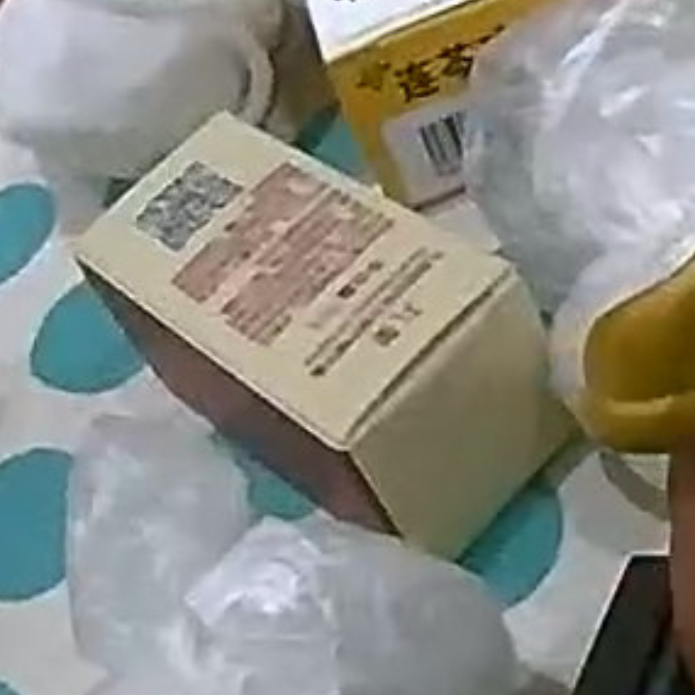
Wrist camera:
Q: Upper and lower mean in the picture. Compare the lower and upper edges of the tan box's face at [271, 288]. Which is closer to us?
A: Lower.
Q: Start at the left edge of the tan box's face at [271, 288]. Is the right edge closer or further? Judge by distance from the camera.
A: Closer.
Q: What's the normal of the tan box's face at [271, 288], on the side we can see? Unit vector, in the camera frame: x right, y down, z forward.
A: [-0.39, -0.62, -0.68]
